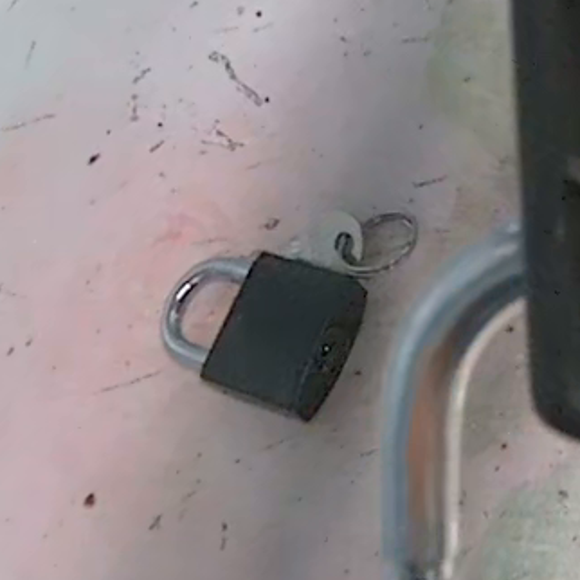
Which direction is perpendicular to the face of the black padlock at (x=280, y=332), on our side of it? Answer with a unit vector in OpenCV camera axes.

x=-0.47, y=-0.41, z=-0.78

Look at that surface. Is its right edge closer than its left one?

yes

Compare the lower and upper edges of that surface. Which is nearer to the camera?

the lower edge

